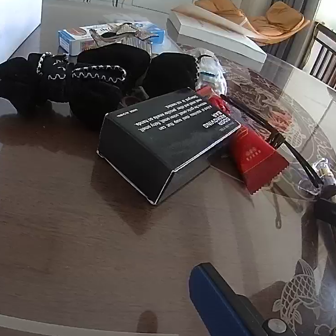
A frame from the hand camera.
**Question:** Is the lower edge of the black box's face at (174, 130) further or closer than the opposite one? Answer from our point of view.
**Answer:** closer

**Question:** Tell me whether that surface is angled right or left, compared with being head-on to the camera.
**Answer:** right

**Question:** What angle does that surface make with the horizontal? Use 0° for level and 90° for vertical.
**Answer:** 1 degree

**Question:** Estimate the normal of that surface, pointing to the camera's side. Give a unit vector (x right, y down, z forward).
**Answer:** (0.35, -0.69, -0.64)

